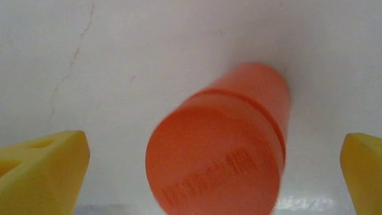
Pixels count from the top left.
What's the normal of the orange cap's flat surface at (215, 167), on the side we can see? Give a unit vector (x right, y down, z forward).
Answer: x=-0.31, y=0.30, z=-0.90
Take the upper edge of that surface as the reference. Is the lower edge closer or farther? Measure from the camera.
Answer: farther
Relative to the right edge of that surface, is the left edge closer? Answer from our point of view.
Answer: nope
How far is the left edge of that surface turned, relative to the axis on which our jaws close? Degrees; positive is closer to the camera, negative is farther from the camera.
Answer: -14
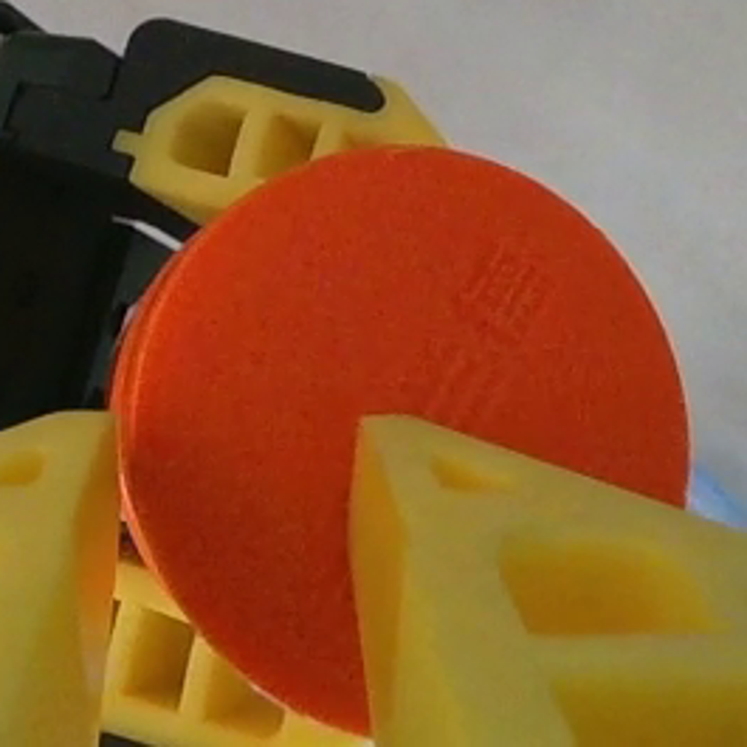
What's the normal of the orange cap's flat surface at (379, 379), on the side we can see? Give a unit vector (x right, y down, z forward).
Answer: x=0.25, y=-0.03, z=-0.97
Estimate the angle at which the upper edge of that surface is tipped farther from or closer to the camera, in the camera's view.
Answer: 1 deg farther from the camera
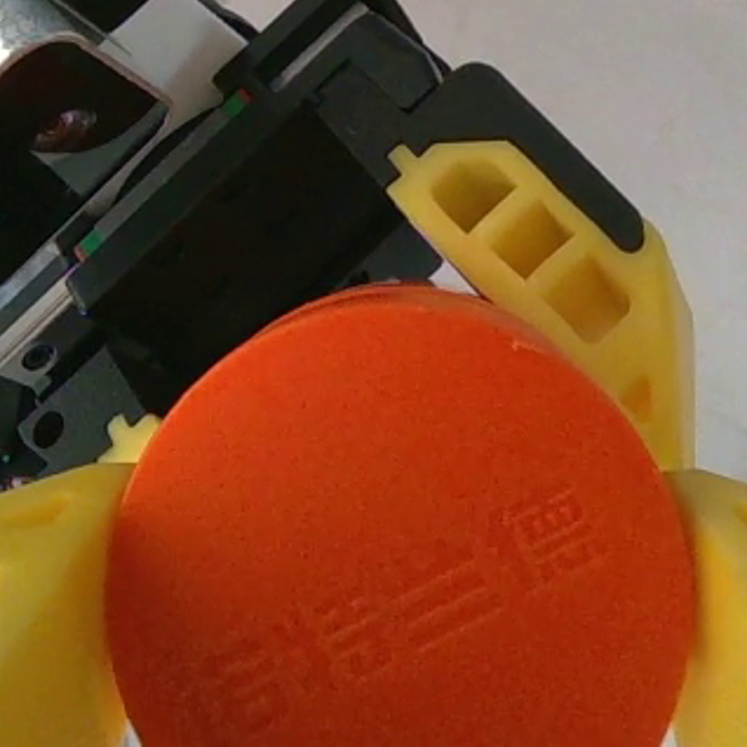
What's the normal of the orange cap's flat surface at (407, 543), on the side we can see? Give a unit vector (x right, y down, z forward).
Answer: x=-0.02, y=0.09, z=-1.00
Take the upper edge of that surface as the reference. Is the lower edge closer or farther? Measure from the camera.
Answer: farther
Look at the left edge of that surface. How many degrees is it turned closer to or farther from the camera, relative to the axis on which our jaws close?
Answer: 0 deg
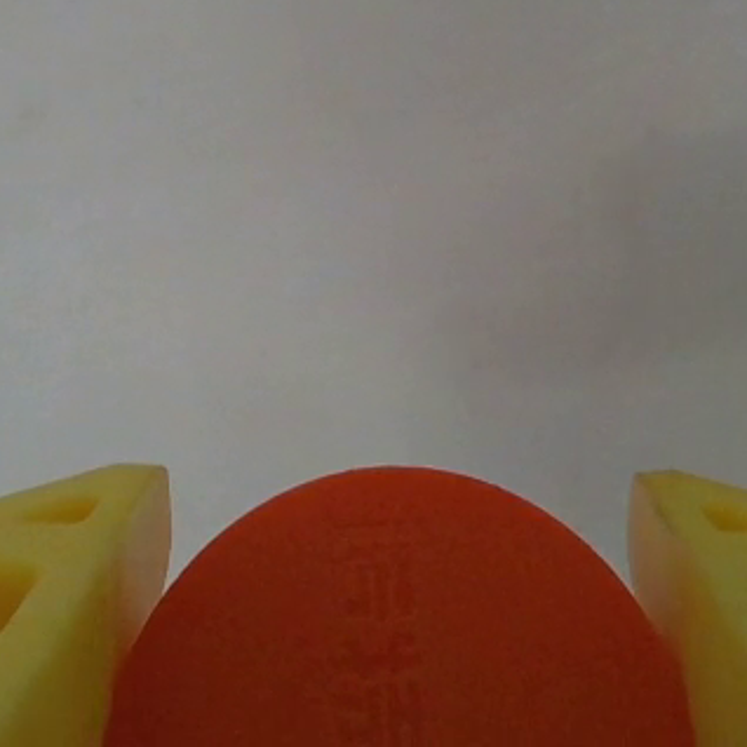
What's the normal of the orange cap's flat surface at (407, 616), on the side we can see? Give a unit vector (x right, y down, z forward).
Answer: x=-0.07, y=-0.54, z=-0.84
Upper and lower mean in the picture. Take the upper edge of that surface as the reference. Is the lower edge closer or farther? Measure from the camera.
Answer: closer
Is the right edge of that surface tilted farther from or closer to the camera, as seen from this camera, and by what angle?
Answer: 2 deg closer to the camera
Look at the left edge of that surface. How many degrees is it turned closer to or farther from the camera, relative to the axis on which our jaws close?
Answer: 3 deg farther from the camera
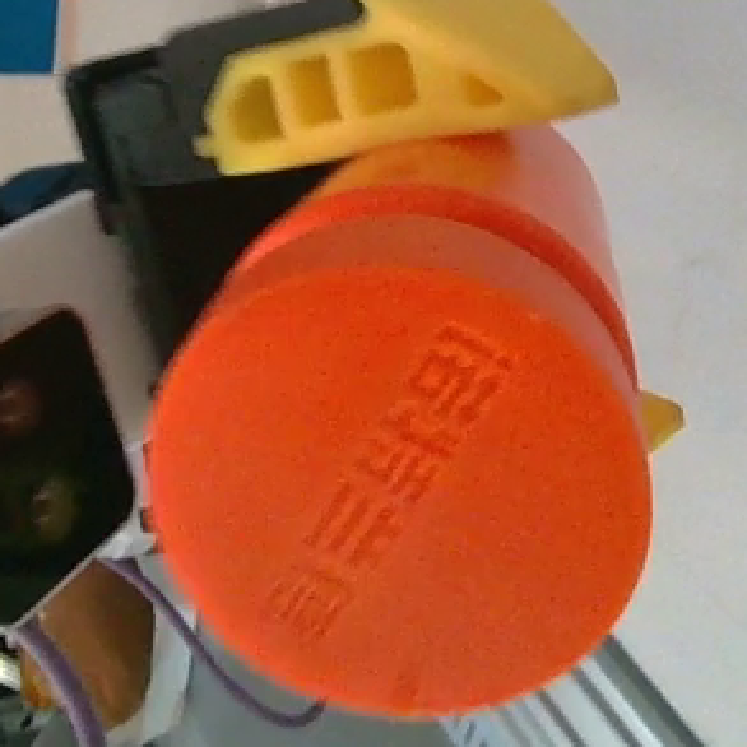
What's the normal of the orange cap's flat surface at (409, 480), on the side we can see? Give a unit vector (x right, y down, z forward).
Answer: x=-0.16, y=0.36, z=-0.92
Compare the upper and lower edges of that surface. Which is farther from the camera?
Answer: the lower edge
